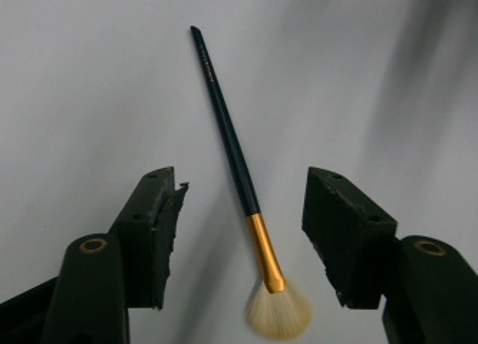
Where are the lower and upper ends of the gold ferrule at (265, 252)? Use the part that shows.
(276, 292) and (254, 215)

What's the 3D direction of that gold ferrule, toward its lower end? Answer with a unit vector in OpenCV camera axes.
[0.27, 0.94, -0.20]

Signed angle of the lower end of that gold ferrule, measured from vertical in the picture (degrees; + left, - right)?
-16

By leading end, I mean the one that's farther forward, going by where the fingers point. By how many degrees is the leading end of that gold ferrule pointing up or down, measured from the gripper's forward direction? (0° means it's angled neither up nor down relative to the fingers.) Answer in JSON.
{"direction": "up", "degrees": 59}

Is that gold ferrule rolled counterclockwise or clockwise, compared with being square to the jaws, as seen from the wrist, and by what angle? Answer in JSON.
{"direction": "counterclockwise", "degrees": 17}

